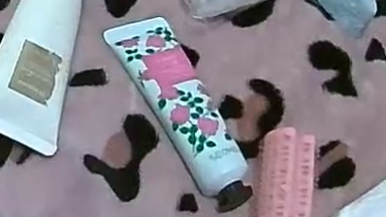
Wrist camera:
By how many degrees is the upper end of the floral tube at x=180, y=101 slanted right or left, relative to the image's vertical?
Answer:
left by 30°
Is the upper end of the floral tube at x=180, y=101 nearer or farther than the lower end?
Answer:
farther
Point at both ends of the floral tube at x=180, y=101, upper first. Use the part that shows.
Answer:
x=128, y=15 and x=228, y=190
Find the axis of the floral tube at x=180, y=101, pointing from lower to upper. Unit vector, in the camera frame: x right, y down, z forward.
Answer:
[-0.45, -0.75, 0.49]
